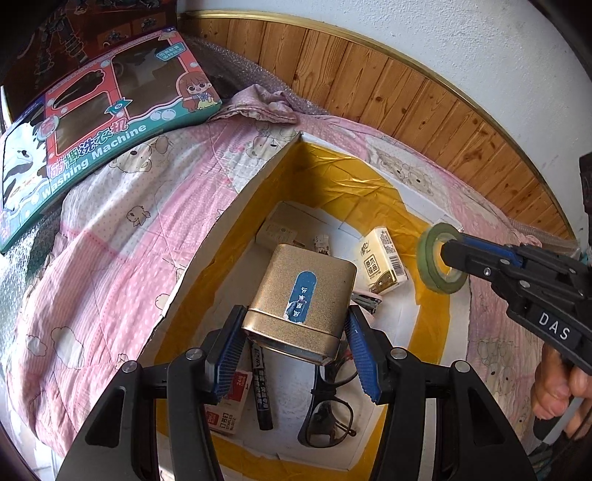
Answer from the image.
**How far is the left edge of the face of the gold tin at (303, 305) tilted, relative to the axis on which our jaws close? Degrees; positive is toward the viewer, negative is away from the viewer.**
0

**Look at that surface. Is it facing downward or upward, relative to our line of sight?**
up

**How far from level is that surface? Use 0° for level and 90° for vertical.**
13 degrees

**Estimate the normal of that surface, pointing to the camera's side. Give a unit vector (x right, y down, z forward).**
(0.01, -0.57, -0.82)

